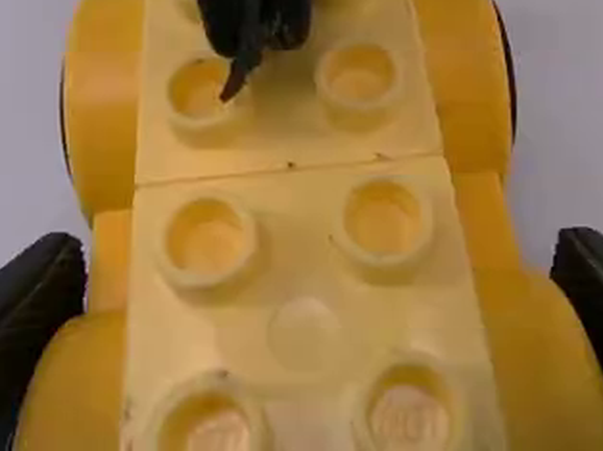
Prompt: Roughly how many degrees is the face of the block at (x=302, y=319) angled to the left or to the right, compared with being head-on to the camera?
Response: 1° to the left

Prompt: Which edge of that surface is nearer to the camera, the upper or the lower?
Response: The lower edge

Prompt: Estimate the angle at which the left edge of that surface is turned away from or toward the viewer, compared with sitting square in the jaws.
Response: 1° toward the viewer

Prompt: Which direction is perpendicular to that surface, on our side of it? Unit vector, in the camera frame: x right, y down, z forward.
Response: [-0.02, -0.33, -0.94]

